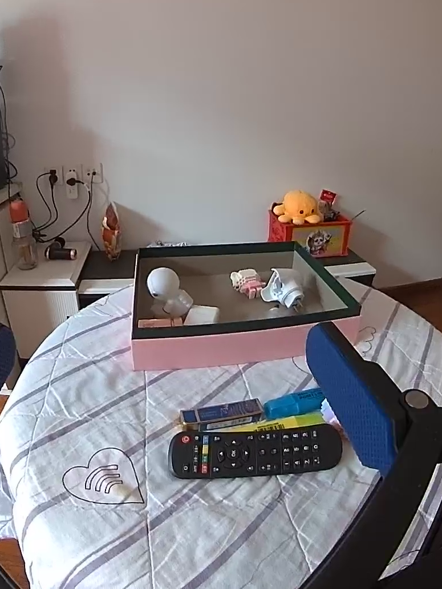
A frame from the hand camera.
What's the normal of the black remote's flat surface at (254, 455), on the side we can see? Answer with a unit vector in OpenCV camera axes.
(0.02, -0.59, -0.81)
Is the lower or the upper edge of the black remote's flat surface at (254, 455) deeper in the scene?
upper
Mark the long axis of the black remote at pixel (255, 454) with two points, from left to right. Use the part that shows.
(169, 453) and (341, 446)
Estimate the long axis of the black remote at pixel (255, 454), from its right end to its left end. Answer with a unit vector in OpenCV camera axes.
(-1.00, -0.01, -0.02)
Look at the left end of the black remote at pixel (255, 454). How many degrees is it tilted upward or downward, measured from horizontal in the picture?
2 degrees down
